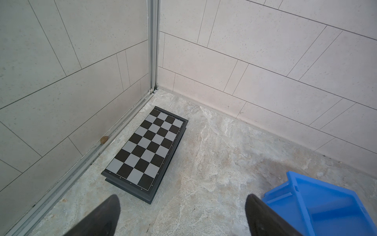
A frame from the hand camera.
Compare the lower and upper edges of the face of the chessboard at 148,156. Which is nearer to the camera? Lower.
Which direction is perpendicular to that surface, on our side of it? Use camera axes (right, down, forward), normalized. [0.19, -0.66, -0.73]
